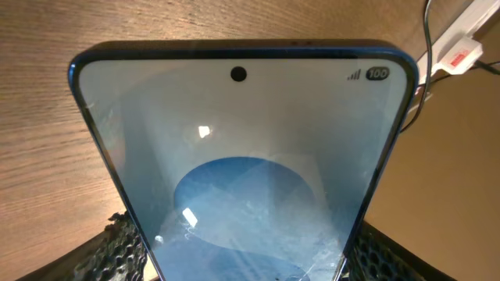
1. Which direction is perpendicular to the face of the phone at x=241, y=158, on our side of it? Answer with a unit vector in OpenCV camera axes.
x=-0.04, y=0.52, z=-0.85
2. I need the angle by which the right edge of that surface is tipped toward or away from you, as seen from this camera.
5 degrees toward me
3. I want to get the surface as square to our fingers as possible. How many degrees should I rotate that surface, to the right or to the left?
turn it 2 degrees to the right
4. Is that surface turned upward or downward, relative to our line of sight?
downward
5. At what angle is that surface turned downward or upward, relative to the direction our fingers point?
5 degrees downward
